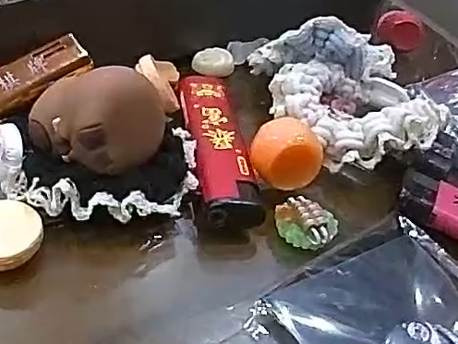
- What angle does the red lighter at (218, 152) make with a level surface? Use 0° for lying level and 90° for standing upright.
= 1 degree
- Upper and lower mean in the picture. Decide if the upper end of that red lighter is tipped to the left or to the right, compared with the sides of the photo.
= left
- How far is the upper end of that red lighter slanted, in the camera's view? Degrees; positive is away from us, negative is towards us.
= 52
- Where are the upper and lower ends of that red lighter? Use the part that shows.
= (196, 73) and (239, 231)
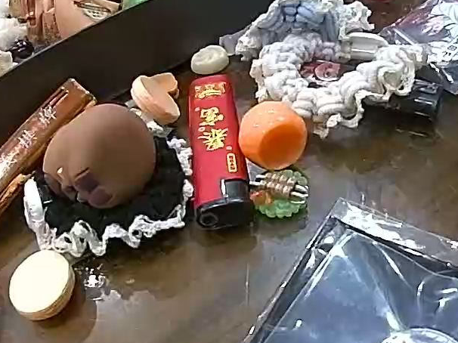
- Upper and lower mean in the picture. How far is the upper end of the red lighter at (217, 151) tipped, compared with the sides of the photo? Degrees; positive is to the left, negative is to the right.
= 5
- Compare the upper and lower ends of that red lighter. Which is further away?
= upper
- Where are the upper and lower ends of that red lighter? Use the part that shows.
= (212, 74) and (224, 227)
